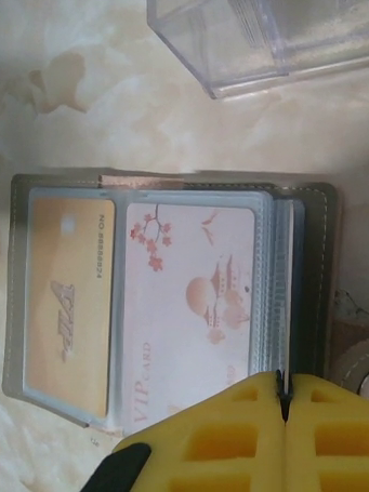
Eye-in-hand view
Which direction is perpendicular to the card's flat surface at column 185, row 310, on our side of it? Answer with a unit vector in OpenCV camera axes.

(-0.66, 0.04, -0.75)

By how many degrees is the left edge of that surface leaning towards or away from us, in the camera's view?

Away by 42°

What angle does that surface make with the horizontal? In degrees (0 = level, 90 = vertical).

1°

